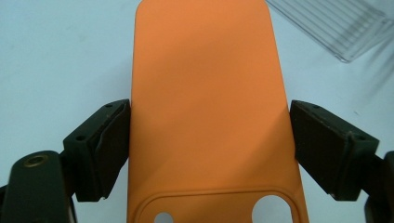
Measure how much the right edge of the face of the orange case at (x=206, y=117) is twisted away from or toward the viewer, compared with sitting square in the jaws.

0 degrees.

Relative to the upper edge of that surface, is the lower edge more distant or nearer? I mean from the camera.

Nearer.

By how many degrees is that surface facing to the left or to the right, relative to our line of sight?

3 degrees to the right.

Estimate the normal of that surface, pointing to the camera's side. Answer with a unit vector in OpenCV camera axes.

x=0.00, y=-0.24, z=-0.97

